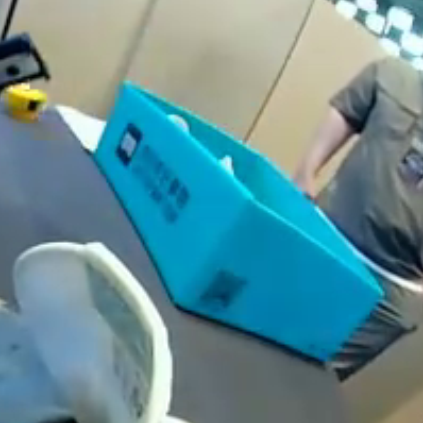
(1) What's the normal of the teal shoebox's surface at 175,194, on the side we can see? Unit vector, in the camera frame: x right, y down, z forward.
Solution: (-0.71, -0.31, -0.63)
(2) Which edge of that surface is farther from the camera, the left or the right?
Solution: left
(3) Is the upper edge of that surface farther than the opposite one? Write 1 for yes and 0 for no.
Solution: 1
